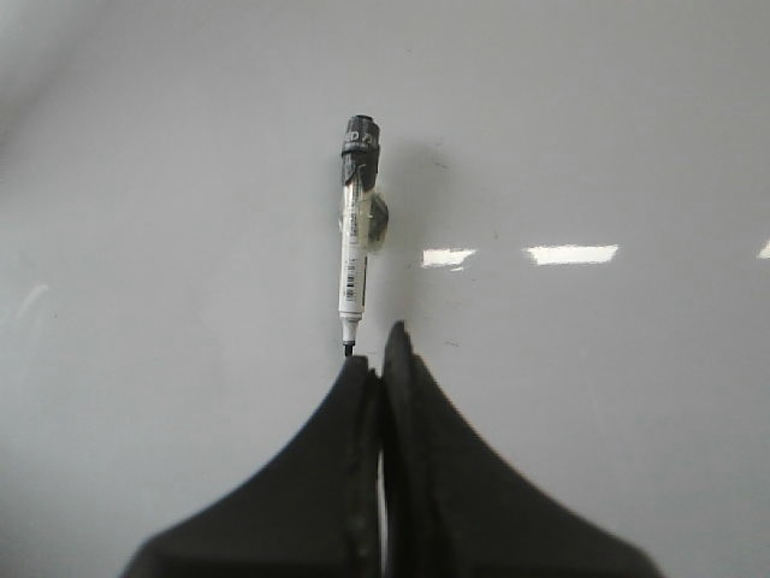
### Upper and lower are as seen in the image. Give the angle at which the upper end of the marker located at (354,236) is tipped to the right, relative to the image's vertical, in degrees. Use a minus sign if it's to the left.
4

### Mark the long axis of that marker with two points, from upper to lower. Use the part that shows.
(362,115) and (346,355)

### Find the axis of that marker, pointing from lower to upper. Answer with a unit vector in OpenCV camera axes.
(0.07, -0.98, -0.21)

